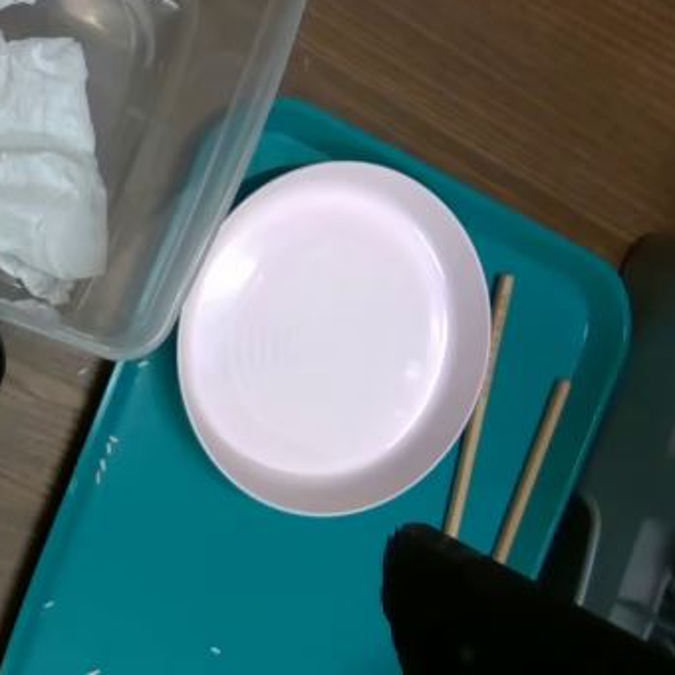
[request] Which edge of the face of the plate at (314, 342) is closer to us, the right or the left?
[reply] the left edge
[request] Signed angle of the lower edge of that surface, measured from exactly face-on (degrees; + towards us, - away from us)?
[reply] -9
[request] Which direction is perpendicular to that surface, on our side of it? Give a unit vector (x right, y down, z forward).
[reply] [0.57, 0.12, -0.81]
